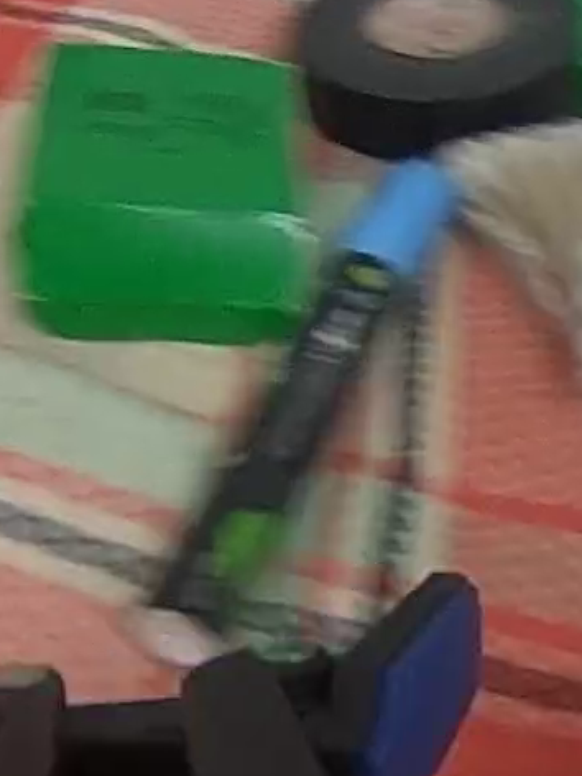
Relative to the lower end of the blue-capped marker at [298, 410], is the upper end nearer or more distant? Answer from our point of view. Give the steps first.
Ends: upper [436, 160]; lower [171, 664]
Axis, lower to upper (right, down, forward): x=0.39, y=-0.70, z=0.60
Result: More distant
